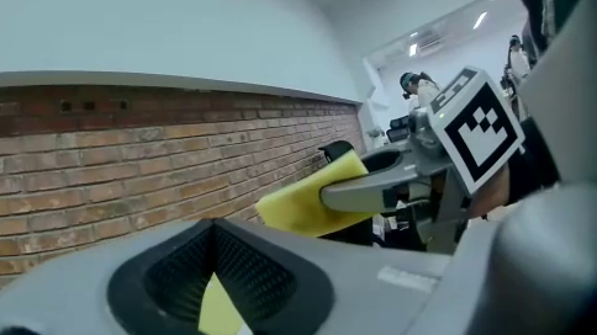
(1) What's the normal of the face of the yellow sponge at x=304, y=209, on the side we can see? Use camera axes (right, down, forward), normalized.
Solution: x=0.12, y=0.29, z=-0.95
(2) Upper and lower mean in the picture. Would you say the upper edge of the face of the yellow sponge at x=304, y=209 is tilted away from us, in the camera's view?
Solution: No
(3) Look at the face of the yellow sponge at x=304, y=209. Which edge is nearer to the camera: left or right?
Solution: Left
